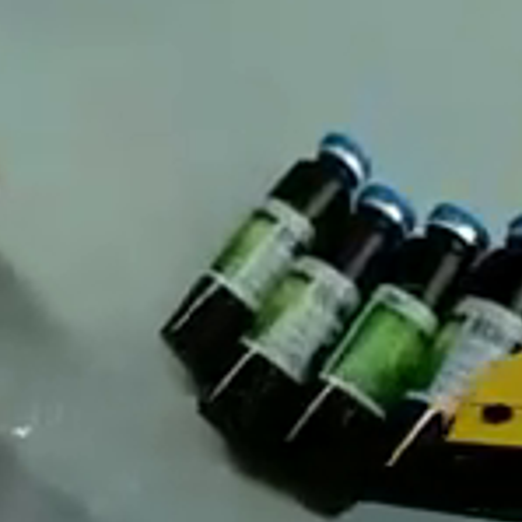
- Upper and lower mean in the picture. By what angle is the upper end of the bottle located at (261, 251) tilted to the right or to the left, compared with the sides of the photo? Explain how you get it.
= Ends: upper (351, 140); lower (177, 364)
Result: 38 deg right.
